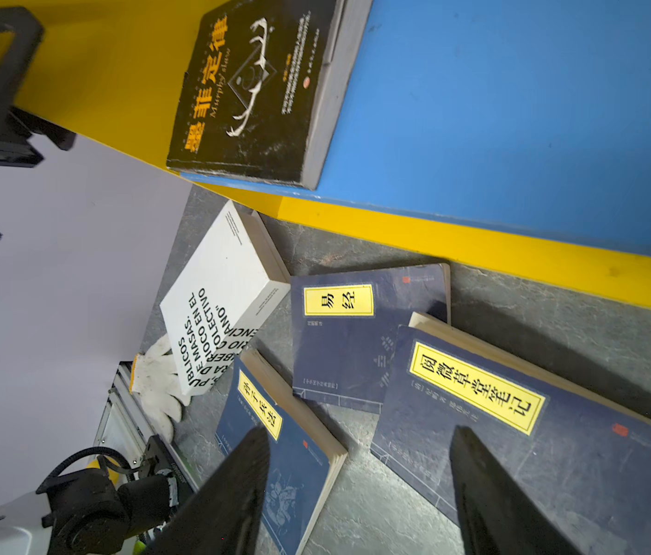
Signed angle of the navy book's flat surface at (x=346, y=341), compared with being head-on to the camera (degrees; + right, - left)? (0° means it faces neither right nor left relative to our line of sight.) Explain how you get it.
Normal (right, down, forward): x=-0.63, y=-0.12, z=-0.76
Result: -36
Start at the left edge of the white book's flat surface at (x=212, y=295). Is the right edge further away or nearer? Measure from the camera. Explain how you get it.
Normal (right, down, forward): x=-0.64, y=-0.14, z=-0.75
Result: nearer
